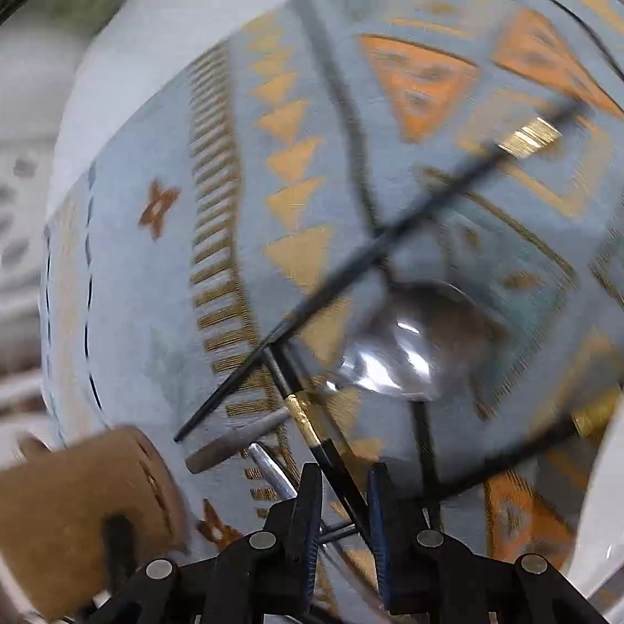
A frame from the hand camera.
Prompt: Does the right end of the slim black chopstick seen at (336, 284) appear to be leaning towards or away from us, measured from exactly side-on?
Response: Towards us

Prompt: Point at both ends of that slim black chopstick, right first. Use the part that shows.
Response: (510, 147) and (175, 441)

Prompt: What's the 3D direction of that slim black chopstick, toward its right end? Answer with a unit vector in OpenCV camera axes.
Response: (0.69, -0.62, -0.37)

